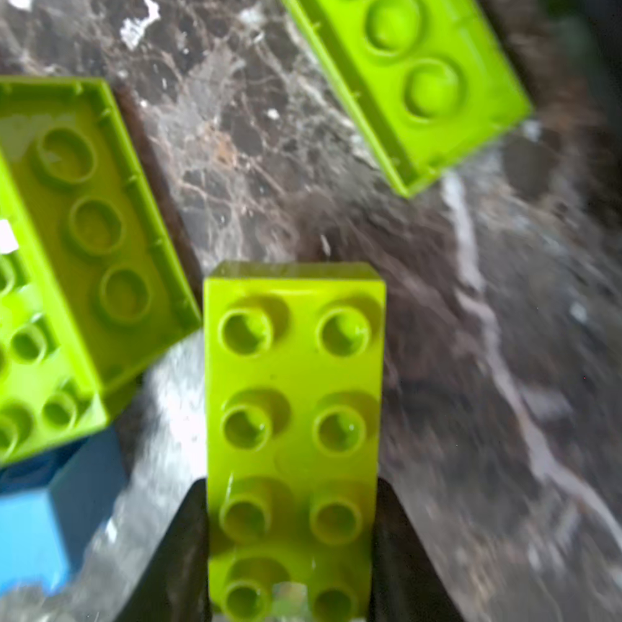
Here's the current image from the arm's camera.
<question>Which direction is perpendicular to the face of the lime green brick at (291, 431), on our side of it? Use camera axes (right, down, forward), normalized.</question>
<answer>(0.03, 0.23, -0.97)</answer>
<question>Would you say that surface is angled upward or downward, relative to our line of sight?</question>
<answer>down</answer>
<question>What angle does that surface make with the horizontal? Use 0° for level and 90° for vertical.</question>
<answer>2°</answer>
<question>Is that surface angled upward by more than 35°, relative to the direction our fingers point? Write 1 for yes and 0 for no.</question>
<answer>0</answer>
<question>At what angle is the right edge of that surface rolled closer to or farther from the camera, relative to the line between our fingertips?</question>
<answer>closer by 2°</answer>
